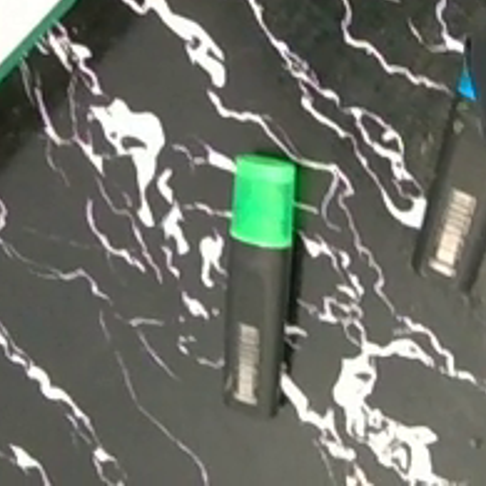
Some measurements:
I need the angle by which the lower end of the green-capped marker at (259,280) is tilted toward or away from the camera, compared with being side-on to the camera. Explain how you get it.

Ends: lower (249,413); upper (268,157)
Axis, upper to lower (right, down, forward): (-0.08, 0.93, 0.35)
Result: away by 23 deg

